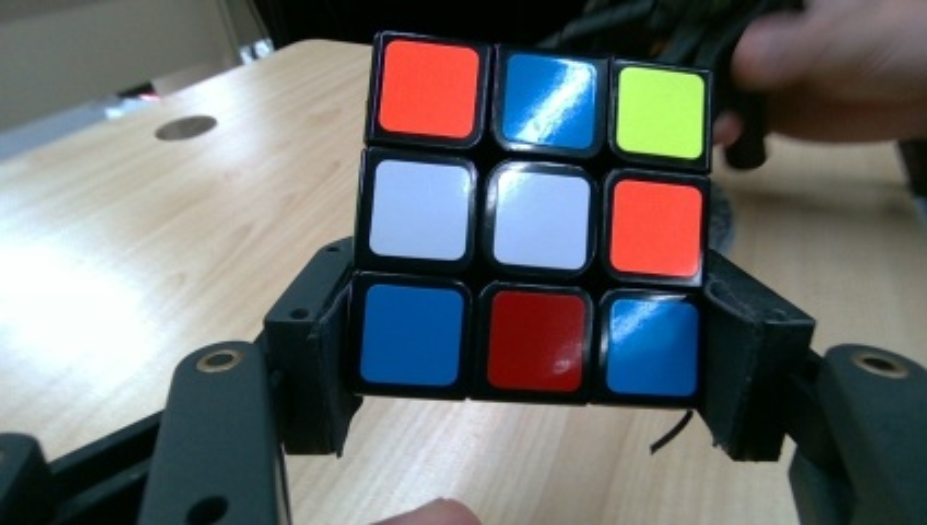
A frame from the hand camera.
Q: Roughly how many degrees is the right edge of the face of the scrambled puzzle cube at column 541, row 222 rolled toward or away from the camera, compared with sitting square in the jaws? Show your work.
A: Normal (right, down, forward): (0.03, -0.02, -1.00)
Line between the fingertips: (1.00, 0.01, 0.00)
Result: away by 2 deg
